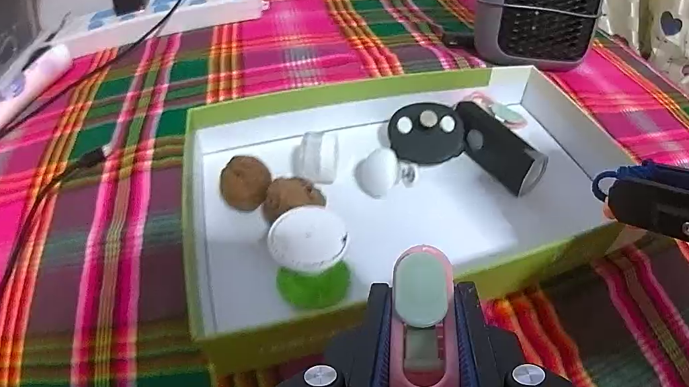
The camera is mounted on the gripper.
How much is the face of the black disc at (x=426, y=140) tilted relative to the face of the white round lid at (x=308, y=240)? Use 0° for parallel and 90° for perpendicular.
26 degrees
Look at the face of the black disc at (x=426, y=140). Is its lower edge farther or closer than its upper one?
Closer
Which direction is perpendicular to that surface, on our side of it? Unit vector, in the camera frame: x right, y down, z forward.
(-0.08, -0.32, -0.94)
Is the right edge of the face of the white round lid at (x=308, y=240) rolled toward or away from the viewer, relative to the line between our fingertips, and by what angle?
Away by 6 degrees
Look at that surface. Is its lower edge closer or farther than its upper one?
Closer
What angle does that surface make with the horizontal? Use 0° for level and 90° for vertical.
0 degrees
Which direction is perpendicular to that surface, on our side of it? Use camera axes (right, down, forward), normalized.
(-0.01, -0.70, -0.71)
